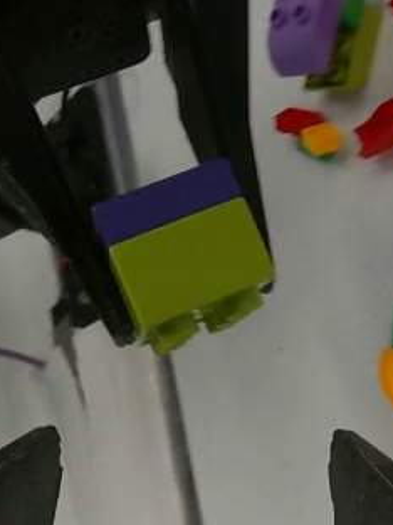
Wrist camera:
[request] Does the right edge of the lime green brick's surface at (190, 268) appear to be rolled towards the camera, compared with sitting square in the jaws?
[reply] No
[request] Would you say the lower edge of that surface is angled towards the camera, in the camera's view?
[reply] Yes
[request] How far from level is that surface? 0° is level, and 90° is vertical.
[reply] 51 degrees
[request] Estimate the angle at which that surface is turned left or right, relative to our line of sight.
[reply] 5 degrees right
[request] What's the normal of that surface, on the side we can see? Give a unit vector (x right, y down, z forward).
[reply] x=0.10, y=-0.20, z=-0.98
